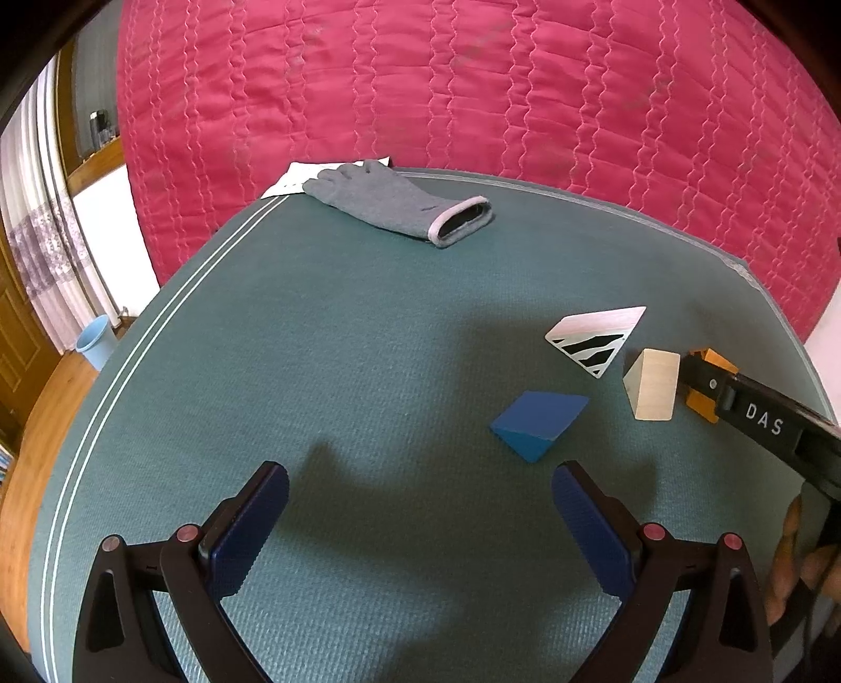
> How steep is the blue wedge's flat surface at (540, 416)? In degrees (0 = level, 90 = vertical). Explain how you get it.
Normal (right, down, forward): x=-0.42, y=-0.87, z=-0.25
Up: x=0.03, y=-0.69, z=-0.73
Result: 40°
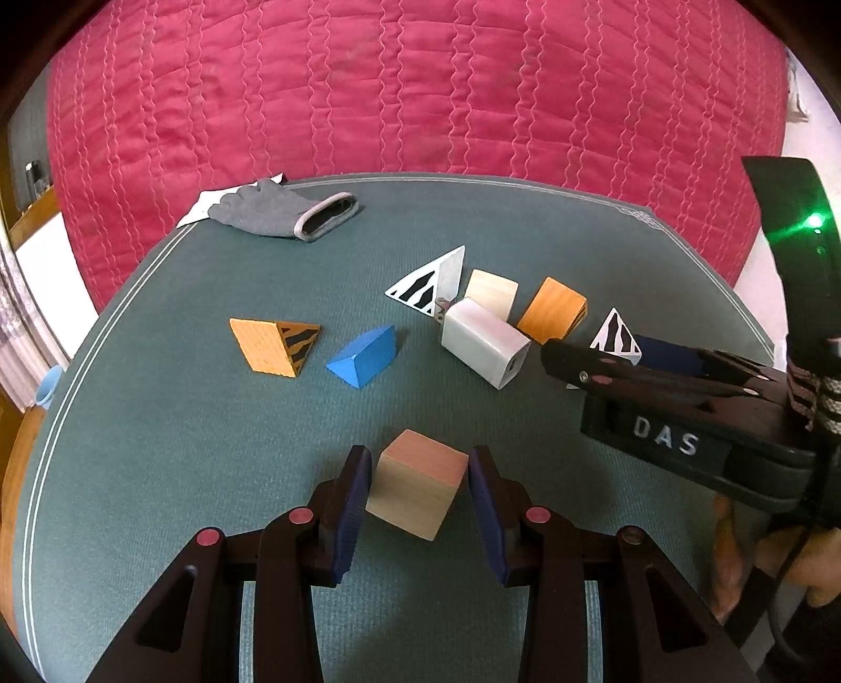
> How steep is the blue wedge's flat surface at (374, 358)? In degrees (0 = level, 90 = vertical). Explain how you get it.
Normal (right, down, forward): x=0.79, y=0.45, z=-0.42
Up: x=0.04, y=-0.70, z=-0.71
Result: 89°
